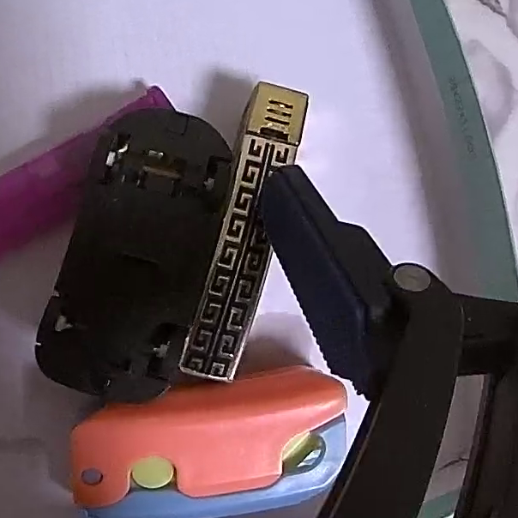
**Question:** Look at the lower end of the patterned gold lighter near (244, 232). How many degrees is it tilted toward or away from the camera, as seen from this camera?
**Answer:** toward by 10 deg

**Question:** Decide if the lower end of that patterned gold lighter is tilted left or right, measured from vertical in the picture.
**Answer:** left

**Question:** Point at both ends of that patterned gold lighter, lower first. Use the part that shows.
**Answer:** (205, 378) and (274, 83)

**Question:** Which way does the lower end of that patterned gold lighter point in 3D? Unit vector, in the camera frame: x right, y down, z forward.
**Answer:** [-0.20, 0.97, -0.12]

